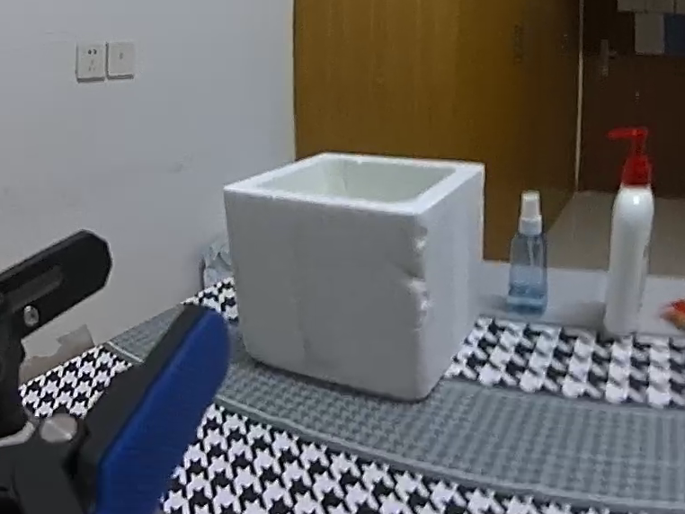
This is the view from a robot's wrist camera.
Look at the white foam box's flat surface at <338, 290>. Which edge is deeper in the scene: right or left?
Left

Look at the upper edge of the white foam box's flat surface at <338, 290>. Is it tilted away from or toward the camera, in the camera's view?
Toward

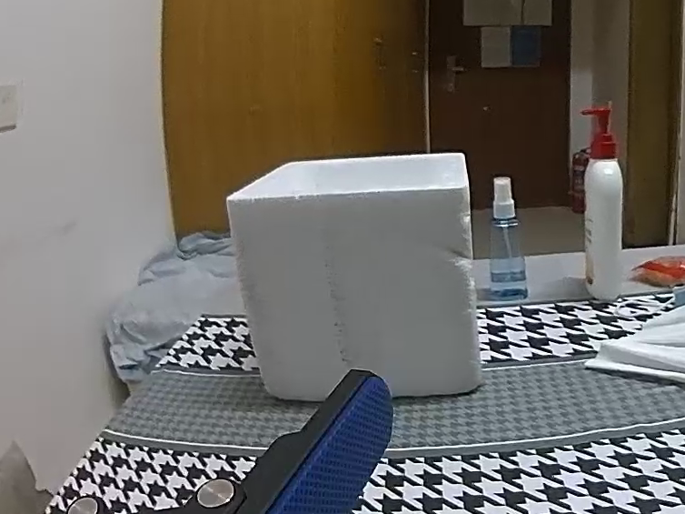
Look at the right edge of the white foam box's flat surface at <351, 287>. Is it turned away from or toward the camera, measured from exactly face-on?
Toward

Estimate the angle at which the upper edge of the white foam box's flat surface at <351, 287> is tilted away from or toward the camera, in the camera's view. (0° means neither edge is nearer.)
Toward by 21 degrees

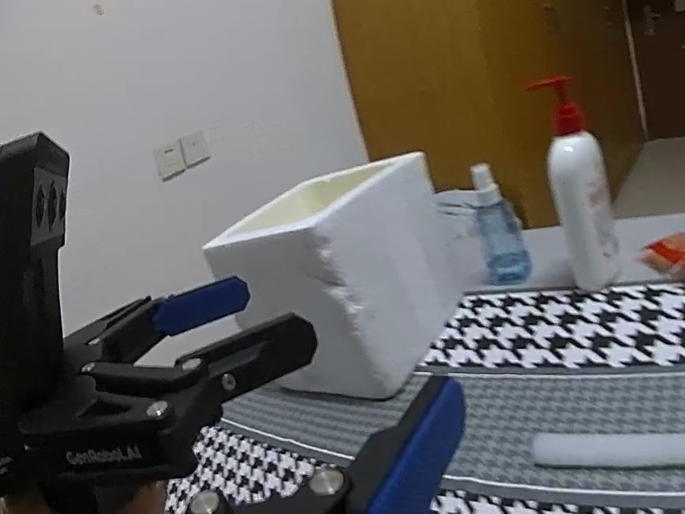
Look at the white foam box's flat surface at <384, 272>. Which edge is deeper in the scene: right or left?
Right

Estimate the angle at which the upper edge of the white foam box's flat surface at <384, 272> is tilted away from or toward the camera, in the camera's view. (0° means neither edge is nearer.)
Away by 6 degrees

